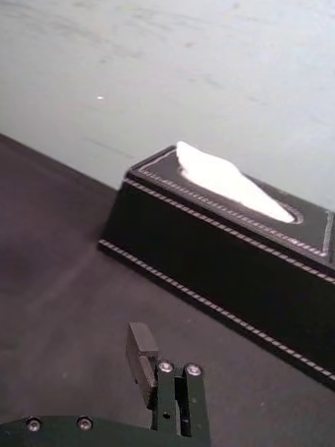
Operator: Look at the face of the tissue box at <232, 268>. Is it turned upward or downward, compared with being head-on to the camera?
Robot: Down.
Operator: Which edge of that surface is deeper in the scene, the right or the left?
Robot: Left.
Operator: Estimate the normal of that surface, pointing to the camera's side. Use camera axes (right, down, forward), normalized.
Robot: x=-0.34, y=0.33, z=-0.88
